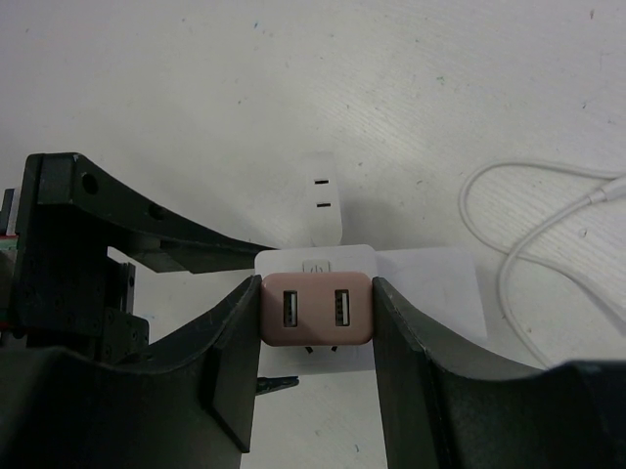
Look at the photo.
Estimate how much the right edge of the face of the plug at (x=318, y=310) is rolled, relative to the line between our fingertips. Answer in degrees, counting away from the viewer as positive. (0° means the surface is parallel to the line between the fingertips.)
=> -1
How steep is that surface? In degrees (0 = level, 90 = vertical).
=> 26°.
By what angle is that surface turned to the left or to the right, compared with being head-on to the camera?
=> 1° left.
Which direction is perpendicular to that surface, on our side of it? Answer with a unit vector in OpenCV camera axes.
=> [-0.04, -0.28, -0.96]
